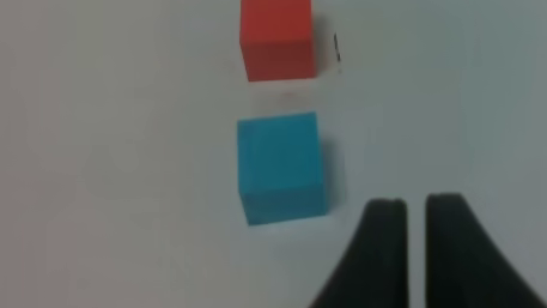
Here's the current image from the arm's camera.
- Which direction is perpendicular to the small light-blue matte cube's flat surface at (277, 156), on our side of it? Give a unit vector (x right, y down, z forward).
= (-0.10, -0.48, -0.87)
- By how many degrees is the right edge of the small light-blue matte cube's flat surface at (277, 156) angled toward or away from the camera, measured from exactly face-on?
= Toward by 6 degrees
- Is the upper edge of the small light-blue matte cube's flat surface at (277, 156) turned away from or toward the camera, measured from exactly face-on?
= Away
